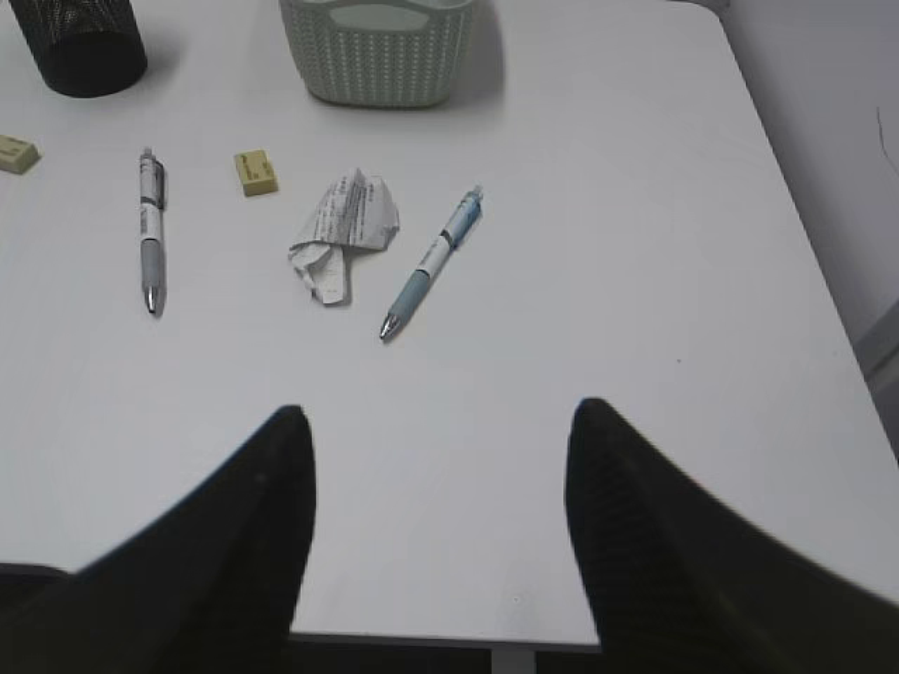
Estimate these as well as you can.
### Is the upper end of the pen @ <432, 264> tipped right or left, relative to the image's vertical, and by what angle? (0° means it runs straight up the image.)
34° right.

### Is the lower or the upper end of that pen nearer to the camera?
Lower.

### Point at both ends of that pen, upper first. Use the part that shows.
<483, 188> and <381, 339>

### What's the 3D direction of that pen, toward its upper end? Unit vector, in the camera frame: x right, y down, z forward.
x=0.43, y=-0.71, z=0.55

